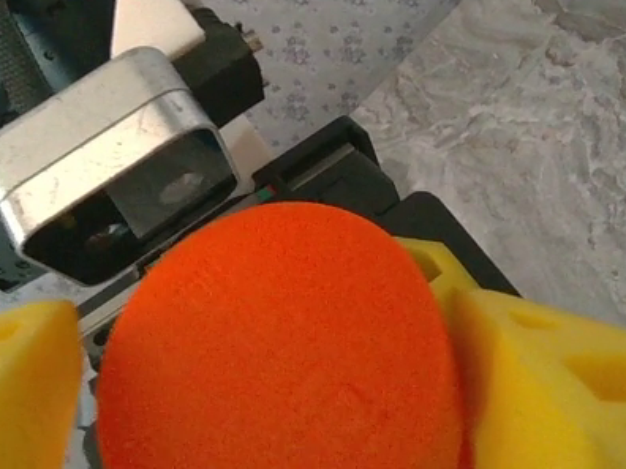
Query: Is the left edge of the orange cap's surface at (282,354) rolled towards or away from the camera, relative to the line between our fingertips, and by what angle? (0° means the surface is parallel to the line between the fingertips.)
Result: 14 degrees away from the camera
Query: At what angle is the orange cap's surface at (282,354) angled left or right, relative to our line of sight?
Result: 13 degrees left
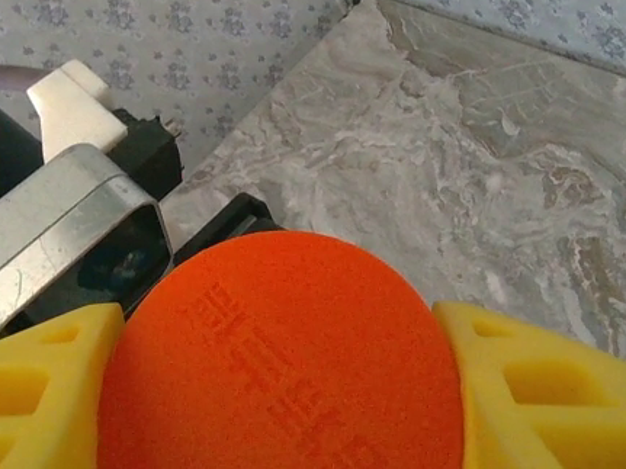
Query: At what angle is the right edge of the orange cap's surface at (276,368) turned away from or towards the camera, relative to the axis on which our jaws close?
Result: 1 degree towards the camera
